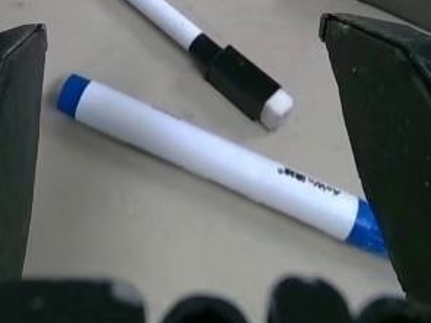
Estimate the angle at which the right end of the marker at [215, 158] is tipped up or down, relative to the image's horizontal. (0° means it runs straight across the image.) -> 25 deg down
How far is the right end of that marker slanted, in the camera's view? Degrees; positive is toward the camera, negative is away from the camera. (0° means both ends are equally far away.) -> -2
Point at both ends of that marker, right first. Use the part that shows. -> [391, 240] and [61, 87]
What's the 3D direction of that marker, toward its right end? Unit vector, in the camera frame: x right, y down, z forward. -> x=0.92, y=0.40, z=0.04
